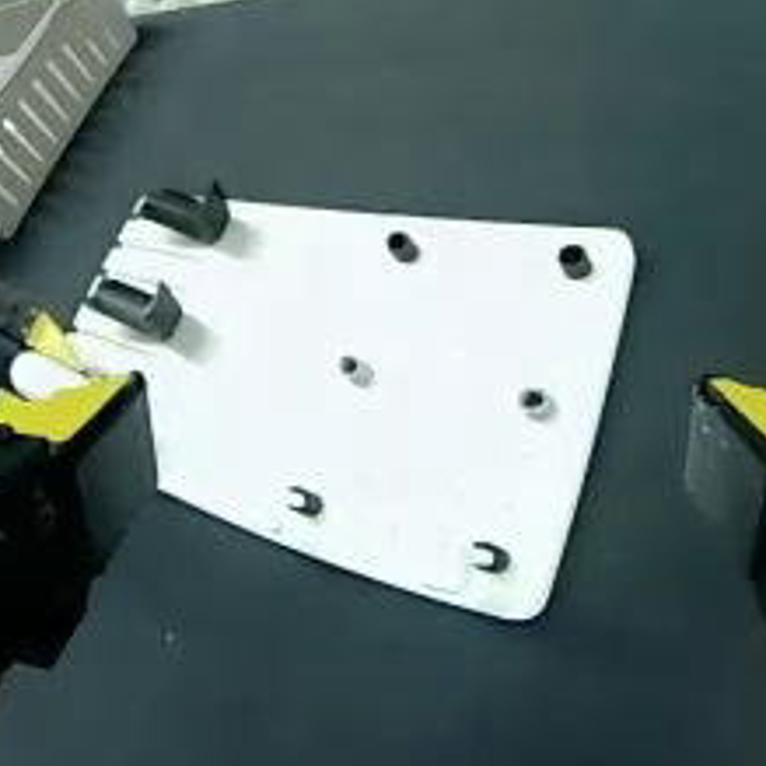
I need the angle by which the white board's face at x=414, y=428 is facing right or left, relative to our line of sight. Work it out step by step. Normal (right, down, forward): (-0.44, -0.35, -0.83)
Result: left by 25 degrees
